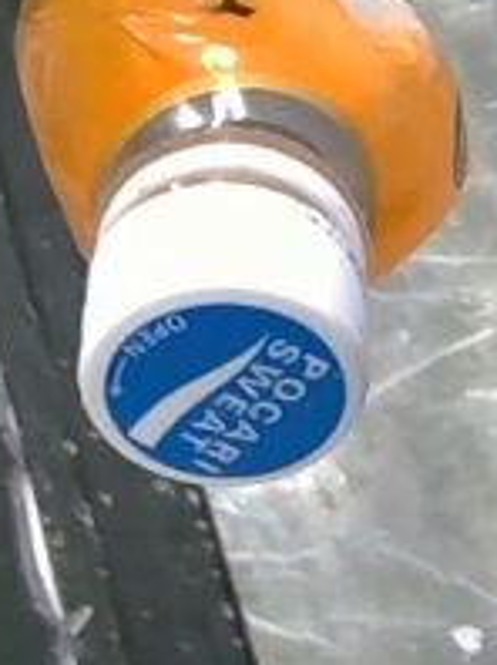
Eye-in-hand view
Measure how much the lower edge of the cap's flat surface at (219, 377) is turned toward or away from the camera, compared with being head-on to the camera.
41 deg away
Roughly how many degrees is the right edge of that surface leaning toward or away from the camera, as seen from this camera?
2 deg toward
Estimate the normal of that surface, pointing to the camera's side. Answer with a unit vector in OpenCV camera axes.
(-0.01, 0.63, -0.78)
